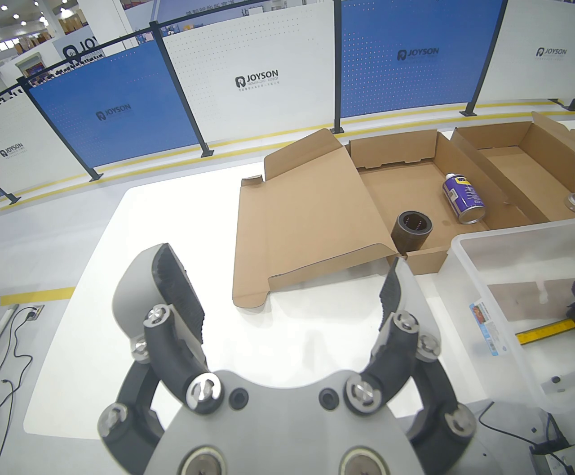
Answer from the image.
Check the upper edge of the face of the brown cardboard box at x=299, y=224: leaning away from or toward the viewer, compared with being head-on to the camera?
away
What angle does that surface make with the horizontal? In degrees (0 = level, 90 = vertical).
15 deg
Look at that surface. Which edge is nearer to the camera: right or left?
right
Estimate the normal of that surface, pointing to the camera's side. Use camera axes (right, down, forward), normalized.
[-0.38, -0.58, -0.72]
